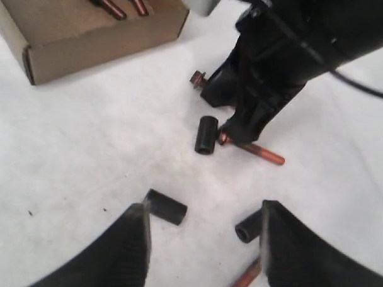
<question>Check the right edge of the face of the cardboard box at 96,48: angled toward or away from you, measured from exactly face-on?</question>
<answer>away from me</answer>
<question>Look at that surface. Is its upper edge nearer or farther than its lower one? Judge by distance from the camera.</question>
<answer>nearer</answer>
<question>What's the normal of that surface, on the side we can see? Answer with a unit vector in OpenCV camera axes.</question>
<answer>[0.58, 0.76, -0.29]</answer>
